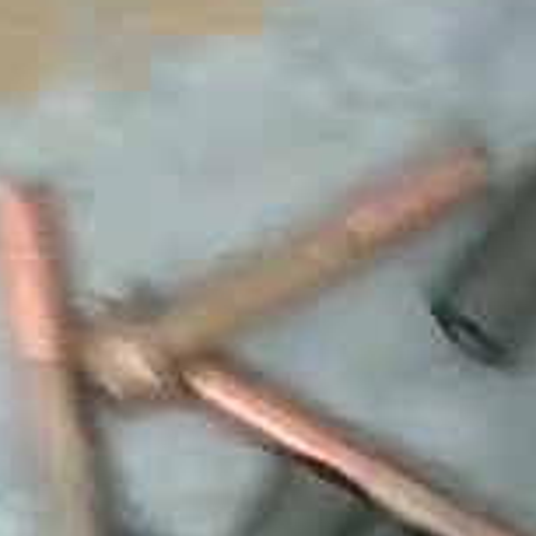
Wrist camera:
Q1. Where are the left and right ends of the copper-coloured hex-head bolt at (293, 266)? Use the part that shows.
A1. (92, 380) and (487, 156)

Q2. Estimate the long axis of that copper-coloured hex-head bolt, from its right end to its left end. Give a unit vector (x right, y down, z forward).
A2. [-0.84, 0.50, -0.22]

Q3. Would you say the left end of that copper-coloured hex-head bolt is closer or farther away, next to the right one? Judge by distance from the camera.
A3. Closer

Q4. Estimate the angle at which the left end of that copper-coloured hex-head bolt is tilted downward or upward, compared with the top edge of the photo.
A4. 30° downward

